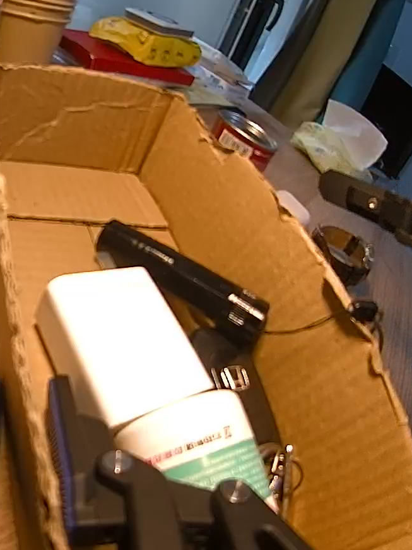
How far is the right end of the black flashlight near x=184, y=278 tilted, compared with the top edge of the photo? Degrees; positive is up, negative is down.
-32

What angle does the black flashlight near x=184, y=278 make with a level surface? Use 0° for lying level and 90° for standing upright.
11°

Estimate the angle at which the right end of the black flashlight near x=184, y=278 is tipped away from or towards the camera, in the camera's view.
towards the camera by 11°

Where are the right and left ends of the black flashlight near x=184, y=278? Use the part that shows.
x=263, y=331 and x=101, y=229

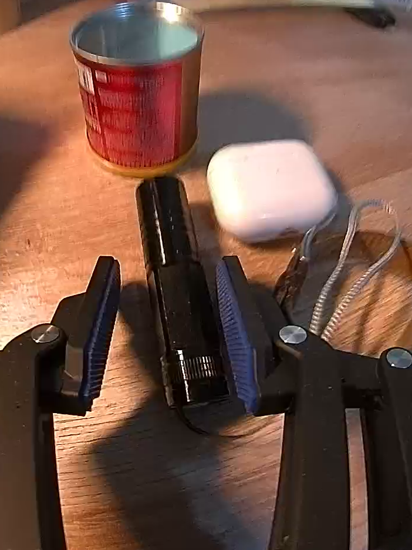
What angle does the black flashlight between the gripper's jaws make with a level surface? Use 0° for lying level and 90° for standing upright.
0°

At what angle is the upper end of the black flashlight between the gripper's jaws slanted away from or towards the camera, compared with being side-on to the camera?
away from the camera by 23°

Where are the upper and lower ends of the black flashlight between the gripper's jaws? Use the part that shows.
x=157, y=176 and x=199, y=404

